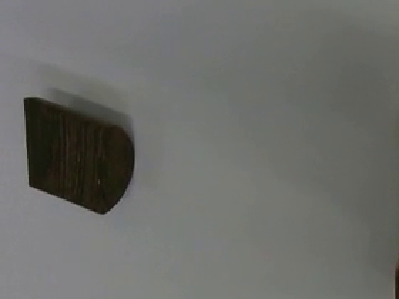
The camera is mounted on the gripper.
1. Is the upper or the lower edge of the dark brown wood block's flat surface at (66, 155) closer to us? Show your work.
Normal (right, down, forward): (-0.49, 0.23, -0.84)
Result: Upper
